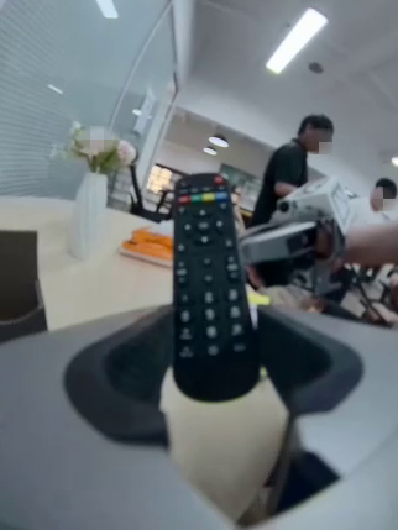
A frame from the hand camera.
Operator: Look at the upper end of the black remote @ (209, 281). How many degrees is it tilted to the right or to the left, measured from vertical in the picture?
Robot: 5° to the left.
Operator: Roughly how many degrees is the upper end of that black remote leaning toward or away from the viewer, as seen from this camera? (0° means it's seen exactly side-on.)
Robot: 20° away from the viewer.
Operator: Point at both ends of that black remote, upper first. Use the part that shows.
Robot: (201, 174) and (220, 401)
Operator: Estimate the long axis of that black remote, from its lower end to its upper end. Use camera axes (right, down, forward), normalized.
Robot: [-0.05, -0.94, 0.33]
